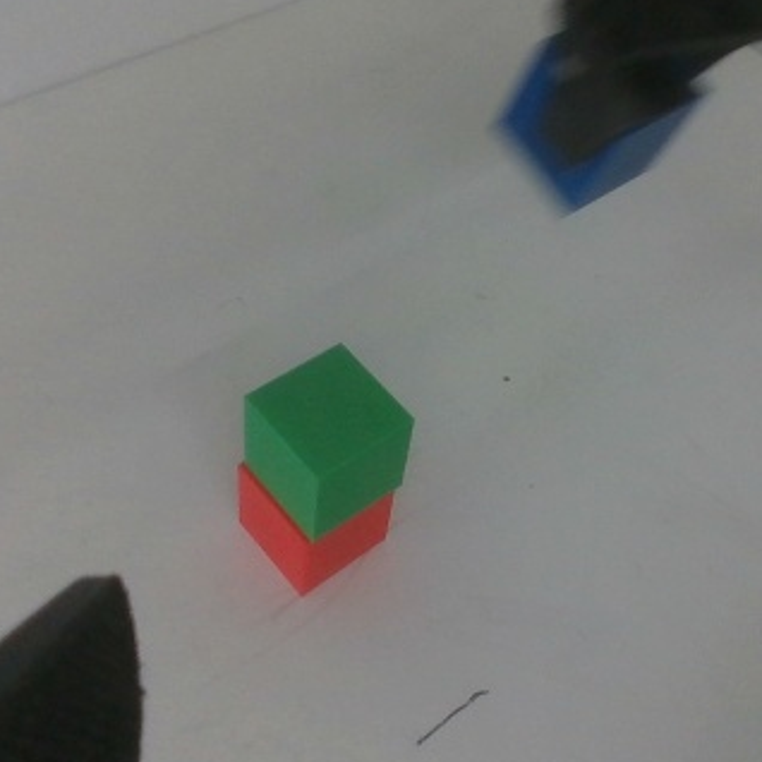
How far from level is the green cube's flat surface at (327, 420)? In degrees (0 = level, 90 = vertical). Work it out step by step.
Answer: Normal (right, down, forward): [0.10, -0.58, -0.81]
Up: [0.03, -0.62, -0.79]
Result: 5 deg
